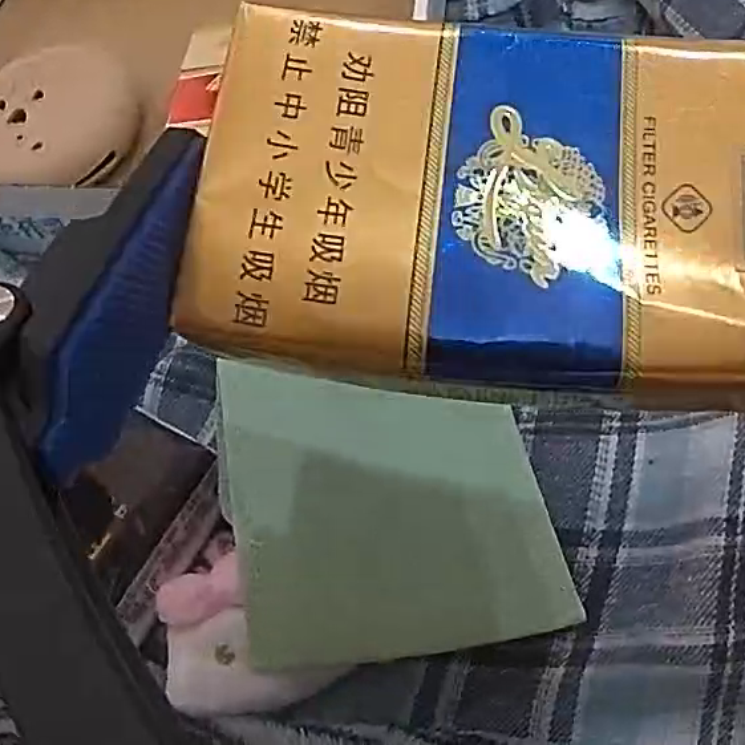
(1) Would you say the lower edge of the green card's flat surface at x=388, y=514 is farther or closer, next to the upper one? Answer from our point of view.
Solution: Closer.
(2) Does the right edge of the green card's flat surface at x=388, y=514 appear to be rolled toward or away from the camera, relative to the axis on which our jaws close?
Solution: Away.
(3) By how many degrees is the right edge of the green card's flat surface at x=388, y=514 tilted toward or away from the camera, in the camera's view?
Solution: 8 degrees away.
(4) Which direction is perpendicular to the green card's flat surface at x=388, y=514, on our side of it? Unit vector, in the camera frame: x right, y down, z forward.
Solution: [0.13, -0.50, -0.86]
